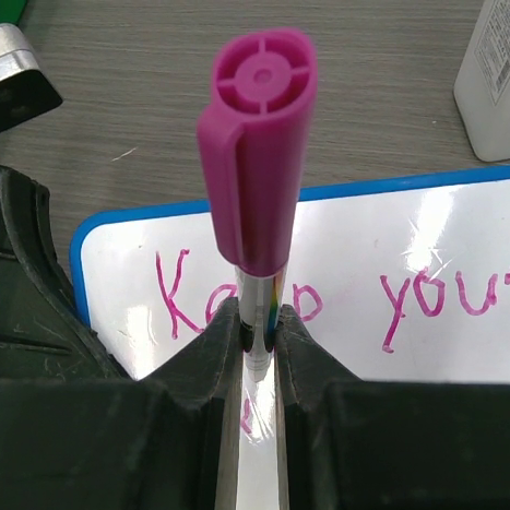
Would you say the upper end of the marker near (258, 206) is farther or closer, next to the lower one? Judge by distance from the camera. Closer.
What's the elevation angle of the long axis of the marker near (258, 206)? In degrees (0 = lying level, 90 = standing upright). 77°.
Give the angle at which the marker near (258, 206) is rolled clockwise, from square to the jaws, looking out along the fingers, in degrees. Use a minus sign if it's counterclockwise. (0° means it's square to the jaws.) 1
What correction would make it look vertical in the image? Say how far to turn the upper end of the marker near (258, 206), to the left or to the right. 0°.
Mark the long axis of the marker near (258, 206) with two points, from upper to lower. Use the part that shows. (258, 26) and (257, 370)
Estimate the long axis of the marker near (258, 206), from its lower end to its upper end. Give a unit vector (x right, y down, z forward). x=0.00, y=-0.50, z=-0.86
